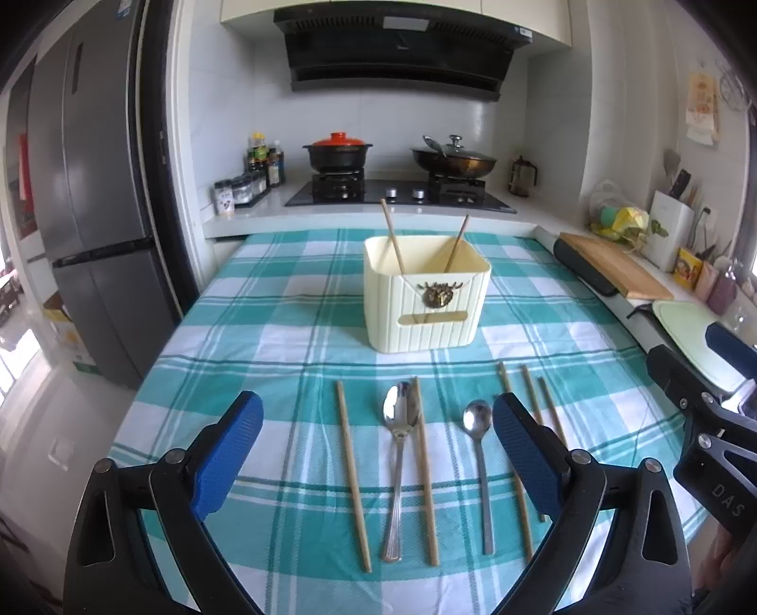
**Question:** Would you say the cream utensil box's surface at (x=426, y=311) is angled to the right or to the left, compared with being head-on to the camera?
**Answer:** to the right

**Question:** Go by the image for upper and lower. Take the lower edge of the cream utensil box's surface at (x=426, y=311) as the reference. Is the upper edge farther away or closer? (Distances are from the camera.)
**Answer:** closer

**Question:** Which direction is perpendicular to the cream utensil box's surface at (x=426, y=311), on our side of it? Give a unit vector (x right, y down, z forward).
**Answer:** x=0.14, y=0.58, z=-0.81

